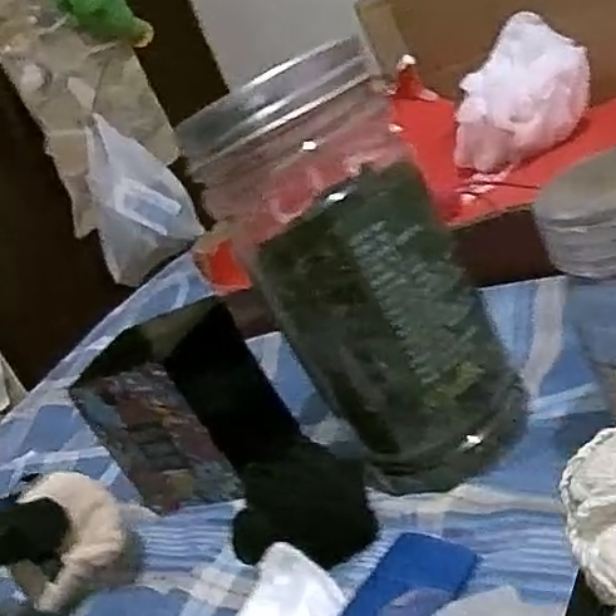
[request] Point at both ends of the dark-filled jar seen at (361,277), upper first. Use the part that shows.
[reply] (265,73) and (472,475)
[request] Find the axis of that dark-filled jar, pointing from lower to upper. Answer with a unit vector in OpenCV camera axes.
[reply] x=-0.49, y=-0.83, z=-0.26
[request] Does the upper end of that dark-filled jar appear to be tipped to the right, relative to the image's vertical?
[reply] No.
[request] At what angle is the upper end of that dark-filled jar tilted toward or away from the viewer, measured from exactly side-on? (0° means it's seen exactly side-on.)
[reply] Toward the viewer by 16 degrees.
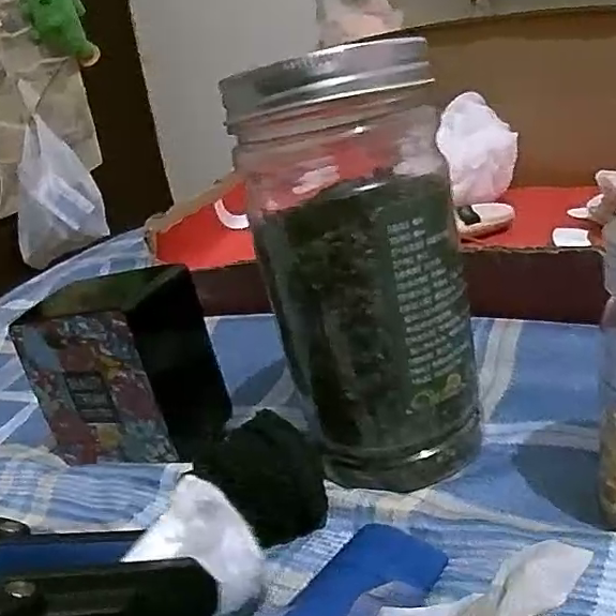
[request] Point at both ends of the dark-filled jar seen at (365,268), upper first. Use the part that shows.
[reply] (323,49) and (412,489)
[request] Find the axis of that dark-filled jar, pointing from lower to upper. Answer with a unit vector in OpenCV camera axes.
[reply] x=-0.24, y=-0.92, z=-0.30
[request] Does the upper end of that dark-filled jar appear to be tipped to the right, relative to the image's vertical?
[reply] No.
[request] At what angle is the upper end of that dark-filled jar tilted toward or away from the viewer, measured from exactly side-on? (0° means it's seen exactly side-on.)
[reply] Toward the viewer by 18 degrees.
